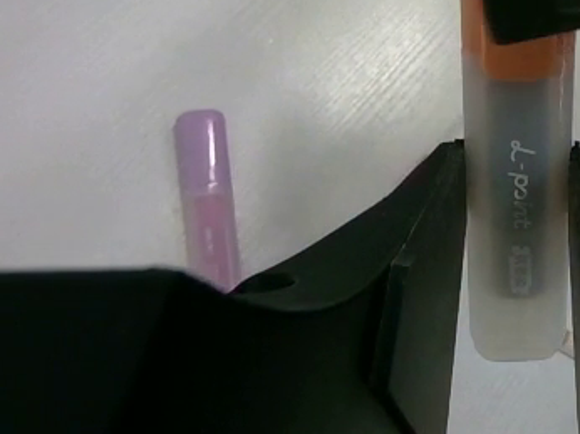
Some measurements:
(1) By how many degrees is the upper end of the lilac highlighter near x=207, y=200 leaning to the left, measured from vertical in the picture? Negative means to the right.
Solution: 5
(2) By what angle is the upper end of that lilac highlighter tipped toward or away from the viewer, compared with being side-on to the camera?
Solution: 0 degrees.
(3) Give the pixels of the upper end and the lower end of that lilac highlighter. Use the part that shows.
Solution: x=199, y=110 and x=215, y=293
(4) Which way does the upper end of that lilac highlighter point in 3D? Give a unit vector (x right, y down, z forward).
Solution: [-0.13, -0.99, -0.03]
